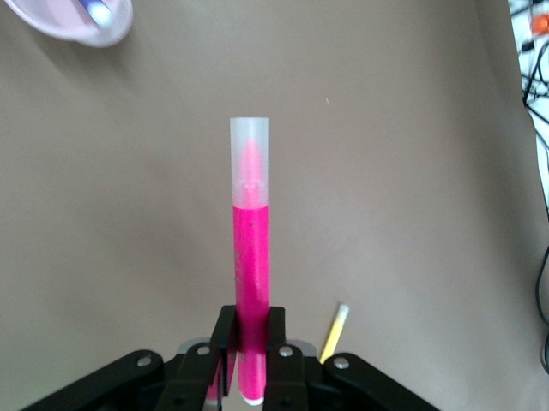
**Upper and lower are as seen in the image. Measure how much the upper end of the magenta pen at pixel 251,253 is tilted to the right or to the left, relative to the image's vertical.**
0 degrees

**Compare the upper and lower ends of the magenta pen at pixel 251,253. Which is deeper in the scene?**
Lower

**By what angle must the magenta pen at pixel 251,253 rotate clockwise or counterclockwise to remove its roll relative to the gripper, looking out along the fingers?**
Turn it CCW by 1 degree

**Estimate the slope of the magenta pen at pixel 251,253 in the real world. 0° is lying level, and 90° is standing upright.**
6 degrees

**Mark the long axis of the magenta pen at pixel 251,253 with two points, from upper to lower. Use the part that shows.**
250,117 and 252,404

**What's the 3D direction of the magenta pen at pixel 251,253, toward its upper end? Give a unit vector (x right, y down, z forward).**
[0.01, -0.98, -0.22]

